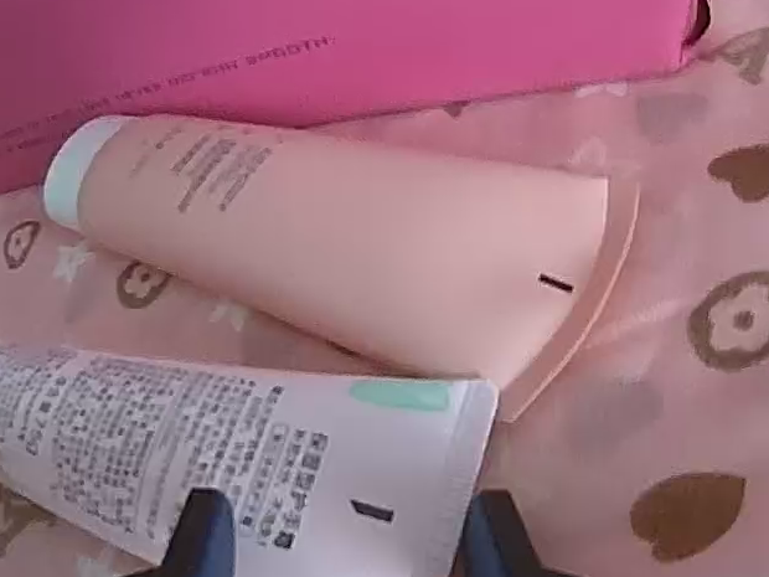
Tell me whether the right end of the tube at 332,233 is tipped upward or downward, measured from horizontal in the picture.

downward

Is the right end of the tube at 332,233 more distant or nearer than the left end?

nearer

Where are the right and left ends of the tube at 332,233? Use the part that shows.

612,315 and 50,159

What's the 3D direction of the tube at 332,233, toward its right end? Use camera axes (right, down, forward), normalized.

(0.85, 0.26, -0.46)

